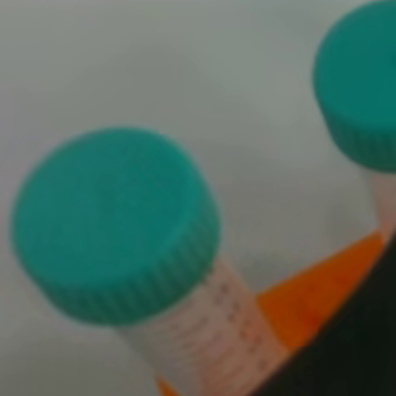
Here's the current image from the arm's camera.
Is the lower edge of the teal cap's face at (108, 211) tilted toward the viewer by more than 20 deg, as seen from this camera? yes
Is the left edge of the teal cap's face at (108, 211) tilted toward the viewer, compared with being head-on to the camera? no
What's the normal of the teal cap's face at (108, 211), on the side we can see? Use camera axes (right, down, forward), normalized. x=-0.22, y=-0.46, z=-0.86
